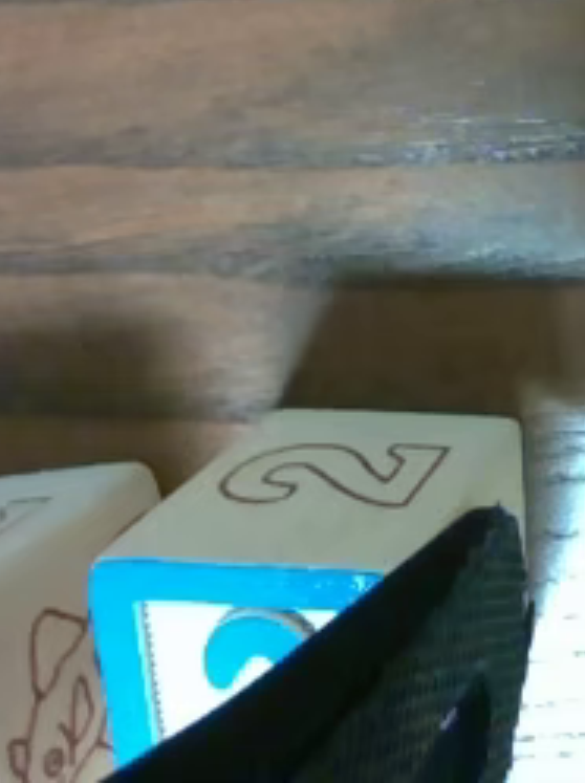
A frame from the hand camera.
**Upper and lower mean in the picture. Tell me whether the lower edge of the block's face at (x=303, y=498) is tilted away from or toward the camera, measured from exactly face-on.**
toward

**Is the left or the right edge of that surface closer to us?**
right

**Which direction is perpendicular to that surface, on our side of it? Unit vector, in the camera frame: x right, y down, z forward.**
x=-0.14, y=-0.90, z=-0.41

